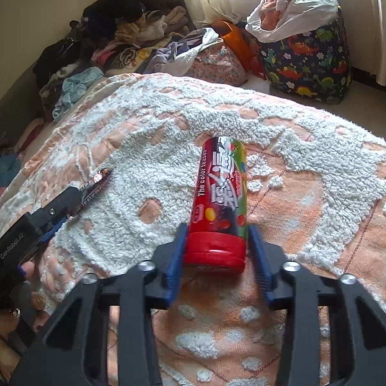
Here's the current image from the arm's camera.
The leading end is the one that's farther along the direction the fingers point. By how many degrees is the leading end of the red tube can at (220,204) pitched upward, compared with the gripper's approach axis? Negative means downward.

41

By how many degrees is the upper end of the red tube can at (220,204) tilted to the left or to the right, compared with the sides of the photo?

Right by 5°.

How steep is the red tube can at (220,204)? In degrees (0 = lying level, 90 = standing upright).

1°.

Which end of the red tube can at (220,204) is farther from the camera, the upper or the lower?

Upper.

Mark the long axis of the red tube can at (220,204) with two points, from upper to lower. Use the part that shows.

(225,136) and (214,271)

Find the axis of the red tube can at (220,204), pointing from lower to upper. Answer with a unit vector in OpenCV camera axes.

(0.15, -0.86, 0.49)

